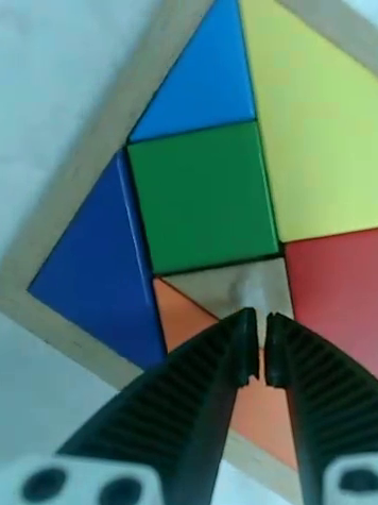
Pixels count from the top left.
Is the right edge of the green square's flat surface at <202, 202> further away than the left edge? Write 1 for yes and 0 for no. 0
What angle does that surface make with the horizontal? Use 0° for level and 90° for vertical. 1 degree
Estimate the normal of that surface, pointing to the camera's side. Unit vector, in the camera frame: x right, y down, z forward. (-0.21, 0.19, -0.96)
